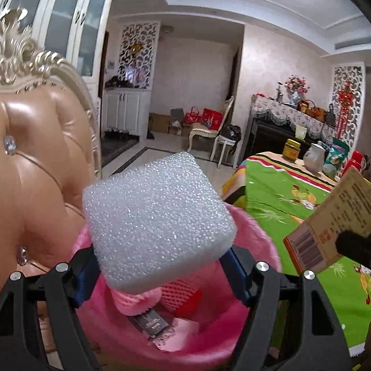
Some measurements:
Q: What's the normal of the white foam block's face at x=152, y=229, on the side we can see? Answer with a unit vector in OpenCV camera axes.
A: [0.10, -0.58, -0.81]
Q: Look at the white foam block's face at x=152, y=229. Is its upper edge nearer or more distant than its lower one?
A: More distant
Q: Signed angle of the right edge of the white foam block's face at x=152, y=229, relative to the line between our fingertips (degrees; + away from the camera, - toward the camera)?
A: -1
